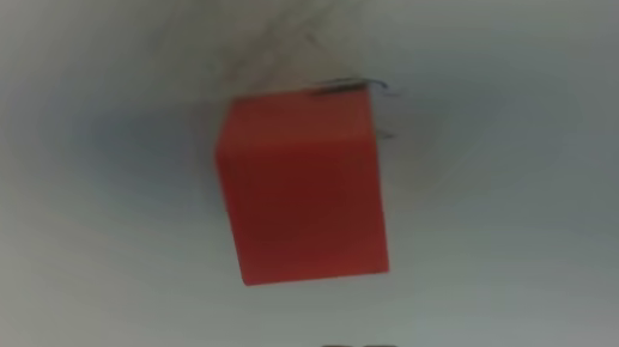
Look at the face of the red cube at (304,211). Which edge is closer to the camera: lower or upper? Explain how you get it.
Normal (right, down, forward): x=-0.03, y=0.43, z=-0.90
Result: upper

